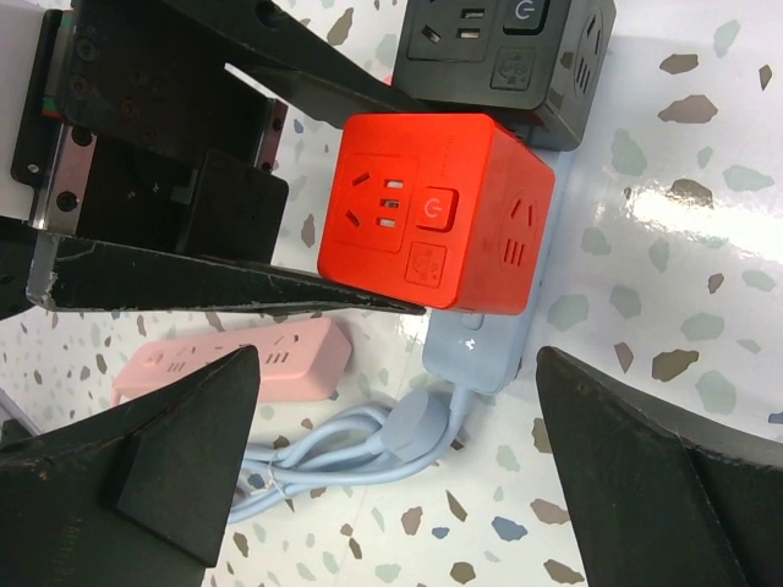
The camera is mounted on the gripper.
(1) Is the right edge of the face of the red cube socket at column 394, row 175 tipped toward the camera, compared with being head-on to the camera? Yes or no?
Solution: yes
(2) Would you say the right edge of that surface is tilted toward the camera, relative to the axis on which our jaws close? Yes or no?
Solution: yes
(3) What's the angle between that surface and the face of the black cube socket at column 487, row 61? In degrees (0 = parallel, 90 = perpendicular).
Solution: 7°
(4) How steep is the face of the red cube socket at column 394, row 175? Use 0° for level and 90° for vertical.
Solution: 8°
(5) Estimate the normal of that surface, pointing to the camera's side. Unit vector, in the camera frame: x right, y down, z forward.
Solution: x=-0.58, y=-0.06, z=-0.81
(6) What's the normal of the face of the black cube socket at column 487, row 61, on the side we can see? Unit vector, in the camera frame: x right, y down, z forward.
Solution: x=-0.53, y=0.05, z=-0.84
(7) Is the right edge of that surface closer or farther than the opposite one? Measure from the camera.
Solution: closer
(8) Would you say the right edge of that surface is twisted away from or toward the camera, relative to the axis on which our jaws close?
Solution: toward the camera
